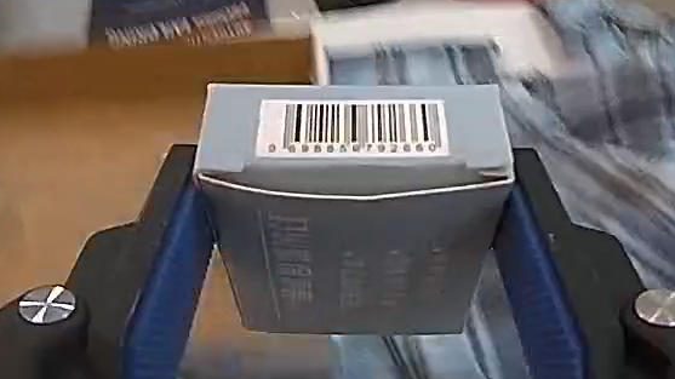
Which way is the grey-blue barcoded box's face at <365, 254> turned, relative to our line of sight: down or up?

down

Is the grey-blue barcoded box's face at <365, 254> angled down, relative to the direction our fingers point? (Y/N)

Y

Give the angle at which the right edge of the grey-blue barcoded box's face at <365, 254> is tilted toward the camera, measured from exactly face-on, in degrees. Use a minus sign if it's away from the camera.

1

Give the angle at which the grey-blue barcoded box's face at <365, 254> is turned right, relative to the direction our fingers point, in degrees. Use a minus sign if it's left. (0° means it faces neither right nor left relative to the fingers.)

-2

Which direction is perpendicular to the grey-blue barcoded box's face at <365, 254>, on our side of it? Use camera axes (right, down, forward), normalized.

[-0.04, 0.80, -0.60]

